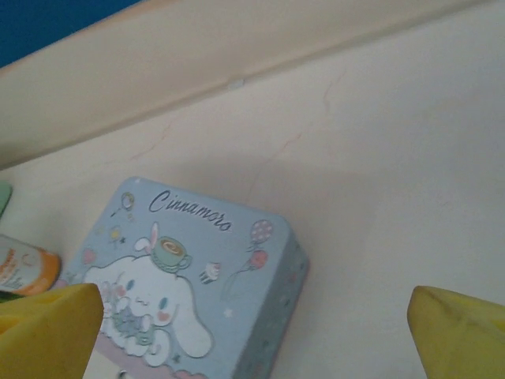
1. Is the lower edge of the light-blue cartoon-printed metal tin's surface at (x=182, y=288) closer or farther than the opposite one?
closer
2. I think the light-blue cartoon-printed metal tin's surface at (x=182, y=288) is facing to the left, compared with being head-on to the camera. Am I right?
yep
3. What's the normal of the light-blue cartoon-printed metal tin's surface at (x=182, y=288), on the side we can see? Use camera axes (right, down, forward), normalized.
(-0.34, -0.47, -0.81)
